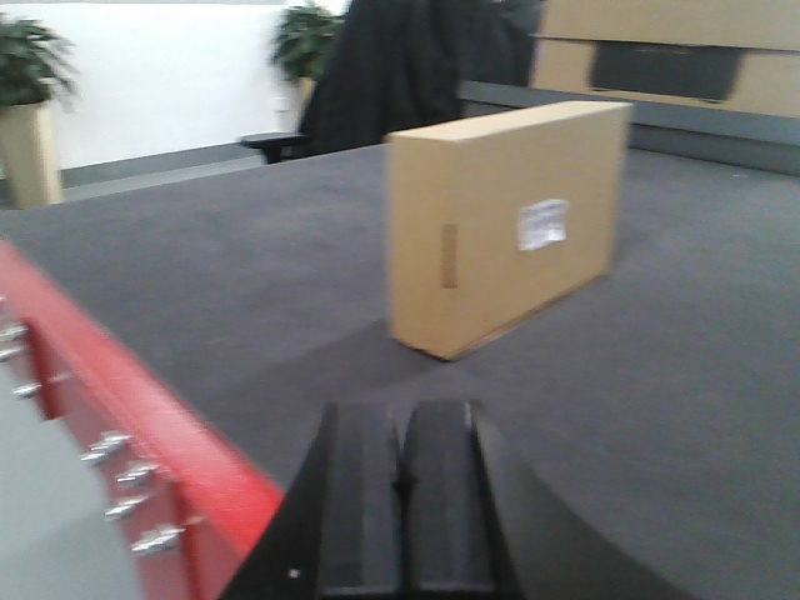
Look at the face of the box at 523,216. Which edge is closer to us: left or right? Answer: left
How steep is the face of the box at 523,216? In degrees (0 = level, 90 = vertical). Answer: 88°
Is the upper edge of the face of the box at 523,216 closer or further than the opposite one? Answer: closer
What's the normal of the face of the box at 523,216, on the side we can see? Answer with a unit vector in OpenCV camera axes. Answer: (0.73, 0.28, -0.63)
